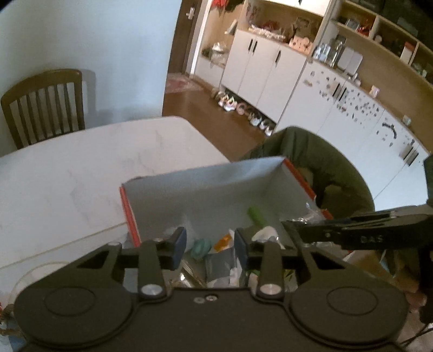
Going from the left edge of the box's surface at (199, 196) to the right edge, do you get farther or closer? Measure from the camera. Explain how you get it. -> Normal (right, down, forward): x=0.46, y=0.66, z=-0.60
Result: farther
